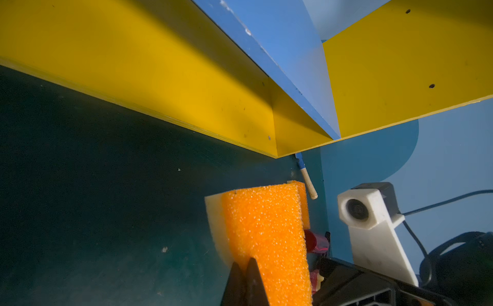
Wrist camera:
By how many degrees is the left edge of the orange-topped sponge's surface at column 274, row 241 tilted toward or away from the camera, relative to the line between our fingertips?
toward the camera by 29 degrees

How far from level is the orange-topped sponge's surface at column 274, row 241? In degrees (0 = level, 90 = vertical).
20 degrees

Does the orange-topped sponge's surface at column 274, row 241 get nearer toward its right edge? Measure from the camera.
no

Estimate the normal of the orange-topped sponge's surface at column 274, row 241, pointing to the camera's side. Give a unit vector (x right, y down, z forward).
[0.52, -0.26, -0.82]

